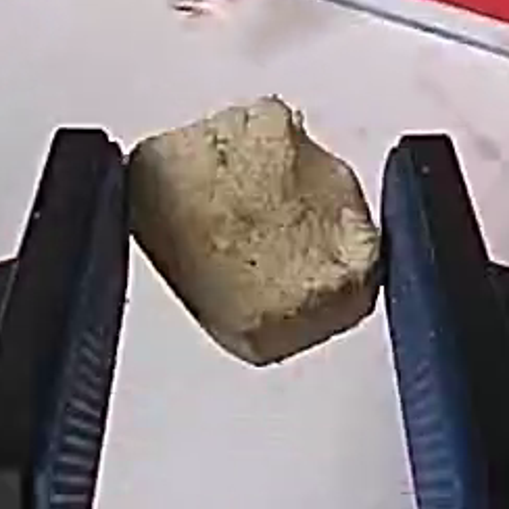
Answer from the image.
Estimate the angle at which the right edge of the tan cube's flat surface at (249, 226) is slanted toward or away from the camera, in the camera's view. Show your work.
Normal (right, down, forward): (-0.09, -0.37, -0.93)
Result: Toward the camera by 6°.
